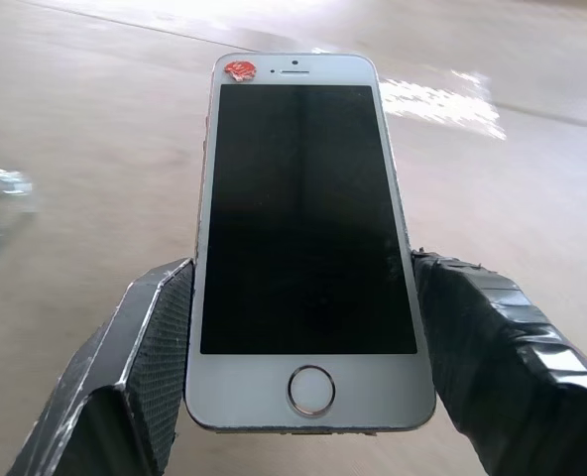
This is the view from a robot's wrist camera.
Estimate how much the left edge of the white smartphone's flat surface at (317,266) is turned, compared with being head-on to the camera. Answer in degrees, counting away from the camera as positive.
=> -6
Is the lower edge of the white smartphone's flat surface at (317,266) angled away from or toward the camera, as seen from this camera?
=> Toward the camera.
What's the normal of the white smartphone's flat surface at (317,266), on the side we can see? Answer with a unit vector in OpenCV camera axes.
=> x=0.04, y=-0.47, z=-0.88
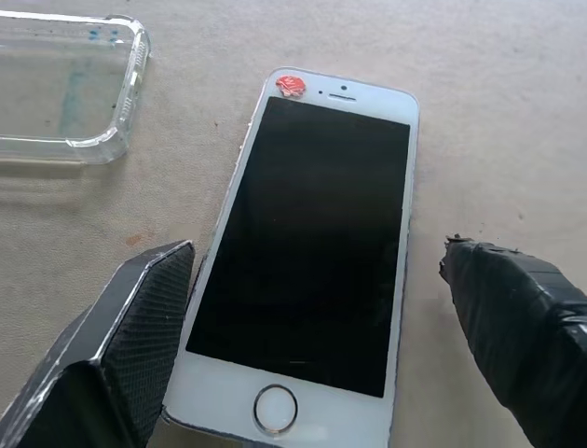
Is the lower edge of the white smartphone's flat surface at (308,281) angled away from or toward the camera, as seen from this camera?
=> Toward the camera.
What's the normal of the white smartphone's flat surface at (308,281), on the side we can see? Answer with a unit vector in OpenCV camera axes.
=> x=0.12, y=-0.46, z=-0.88
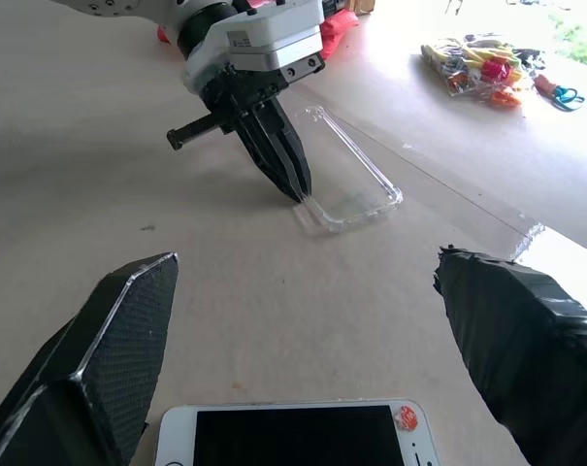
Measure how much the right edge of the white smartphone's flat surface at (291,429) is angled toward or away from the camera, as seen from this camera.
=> Away from the camera by 4°.
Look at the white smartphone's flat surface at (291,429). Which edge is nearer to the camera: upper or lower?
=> The lower edge.
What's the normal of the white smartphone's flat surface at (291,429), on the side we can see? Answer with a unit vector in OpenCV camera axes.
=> x=0.07, y=-0.69, z=-0.72
